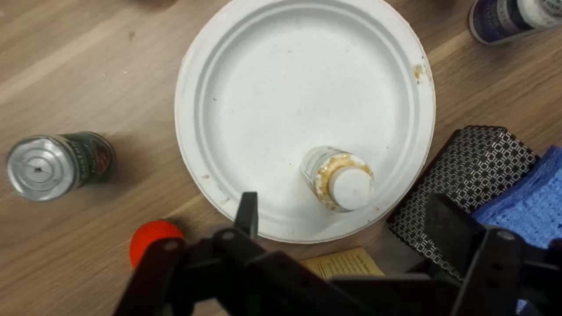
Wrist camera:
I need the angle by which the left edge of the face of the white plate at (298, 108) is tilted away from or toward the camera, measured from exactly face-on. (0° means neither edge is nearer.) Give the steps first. Normal (right, down, forward): (0.06, 0.14, -0.99)
Result: toward by 6°
